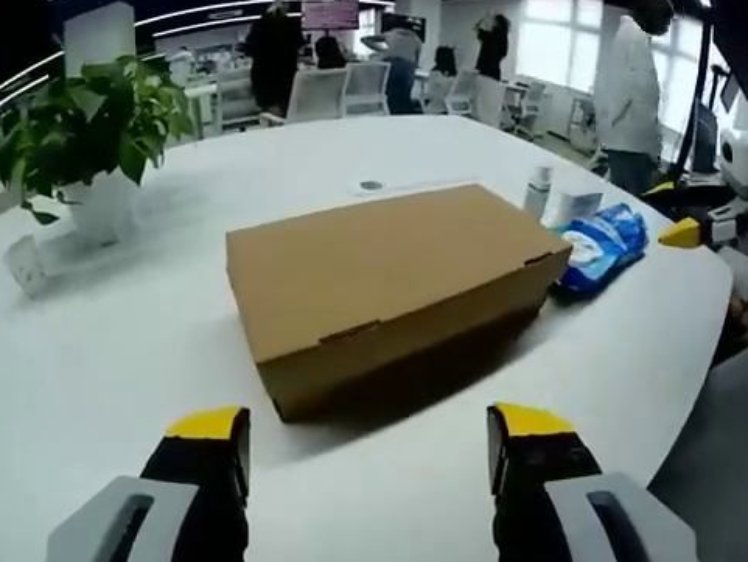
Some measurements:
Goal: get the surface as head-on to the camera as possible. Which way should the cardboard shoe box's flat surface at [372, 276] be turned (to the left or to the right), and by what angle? Turn it left by 2 degrees
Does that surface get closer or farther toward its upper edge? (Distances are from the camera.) Farther
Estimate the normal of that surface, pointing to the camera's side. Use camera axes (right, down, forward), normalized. x=0.02, y=-0.77, z=-0.64
